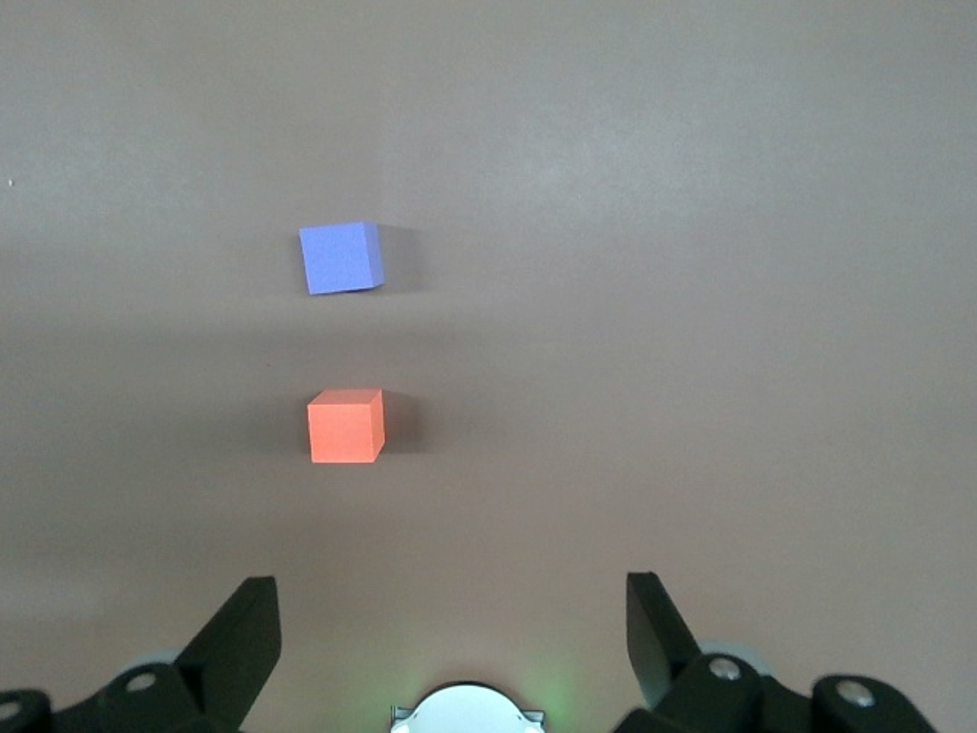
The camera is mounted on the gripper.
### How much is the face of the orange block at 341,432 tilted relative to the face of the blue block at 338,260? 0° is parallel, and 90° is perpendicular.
1 deg

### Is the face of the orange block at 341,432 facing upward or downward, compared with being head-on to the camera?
down

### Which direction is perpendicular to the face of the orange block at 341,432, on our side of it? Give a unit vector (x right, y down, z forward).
(-0.03, 0.21, -0.98)

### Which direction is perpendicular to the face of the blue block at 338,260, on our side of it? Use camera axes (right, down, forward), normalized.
(-0.04, 0.23, -0.97)

